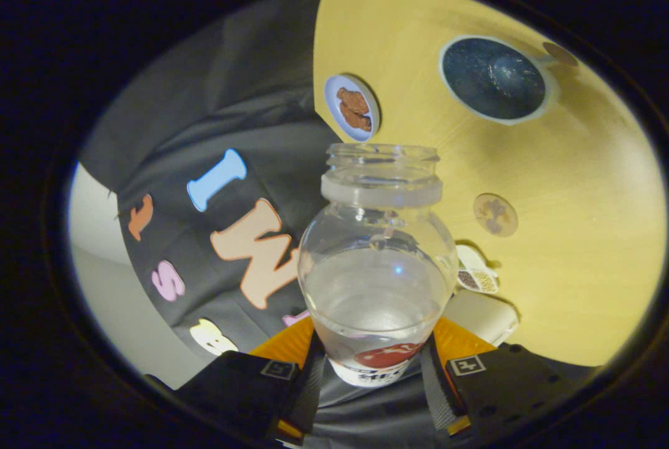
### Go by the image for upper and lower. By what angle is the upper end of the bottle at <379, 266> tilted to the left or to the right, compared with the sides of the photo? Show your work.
Ends: upper <388, 144>; lower <367, 387>
Result: 5° to the right

